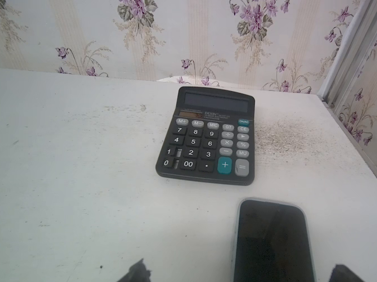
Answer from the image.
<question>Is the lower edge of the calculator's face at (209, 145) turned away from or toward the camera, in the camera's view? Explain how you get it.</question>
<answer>Normal (right, down, forward): [-0.10, -0.67, -0.73]
Result: toward</answer>
